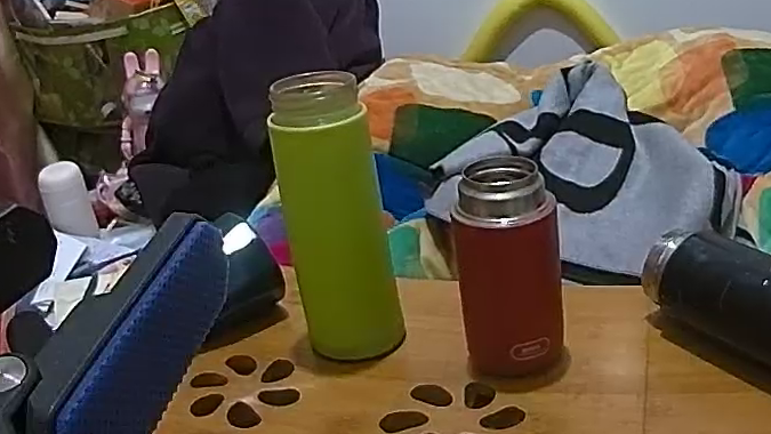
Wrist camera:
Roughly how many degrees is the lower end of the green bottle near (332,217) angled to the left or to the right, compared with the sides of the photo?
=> right by 9 degrees
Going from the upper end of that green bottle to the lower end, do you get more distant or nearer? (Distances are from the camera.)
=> more distant
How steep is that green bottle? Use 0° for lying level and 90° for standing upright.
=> 88 degrees
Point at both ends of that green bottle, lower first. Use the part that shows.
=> (358,360) and (312,72)
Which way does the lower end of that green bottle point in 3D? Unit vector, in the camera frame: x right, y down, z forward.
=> x=0.11, y=0.91, z=0.40
